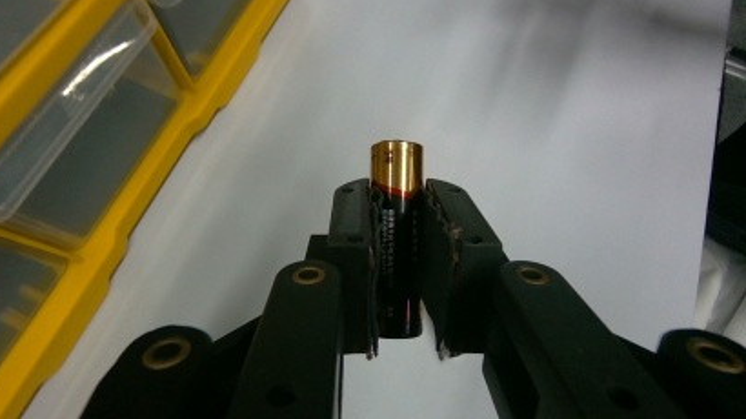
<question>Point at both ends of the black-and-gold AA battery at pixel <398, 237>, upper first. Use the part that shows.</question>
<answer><399, 141> and <397, 337></answer>
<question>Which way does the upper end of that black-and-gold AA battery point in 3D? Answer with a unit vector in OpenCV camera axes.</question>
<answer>x=0.01, y=-1.00, z=0.01</answer>
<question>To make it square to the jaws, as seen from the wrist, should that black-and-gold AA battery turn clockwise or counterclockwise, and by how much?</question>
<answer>turn it counterclockwise by 1°</answer>
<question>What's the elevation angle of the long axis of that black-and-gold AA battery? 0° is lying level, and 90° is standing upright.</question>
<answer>18°</answer>
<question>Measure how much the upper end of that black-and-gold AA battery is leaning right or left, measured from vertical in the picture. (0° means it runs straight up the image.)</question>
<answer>0°</answer>
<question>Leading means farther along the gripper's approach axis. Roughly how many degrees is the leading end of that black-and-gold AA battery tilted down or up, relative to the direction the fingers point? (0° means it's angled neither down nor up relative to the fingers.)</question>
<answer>up by 71°</answer>
